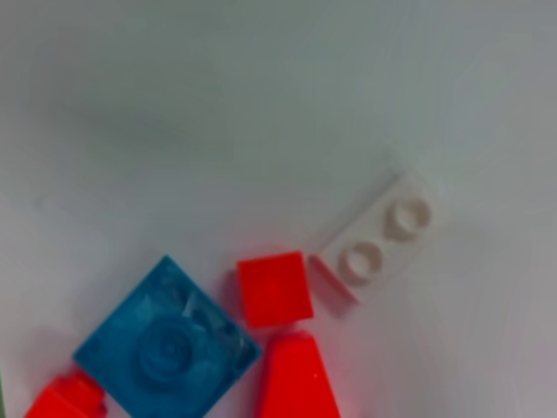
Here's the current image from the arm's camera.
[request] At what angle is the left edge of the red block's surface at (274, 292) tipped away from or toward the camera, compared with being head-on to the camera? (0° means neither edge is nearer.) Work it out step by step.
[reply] Normal (right, down, forward): x=0.08, y=0.02, z=-1.00
Result: 4° toward.
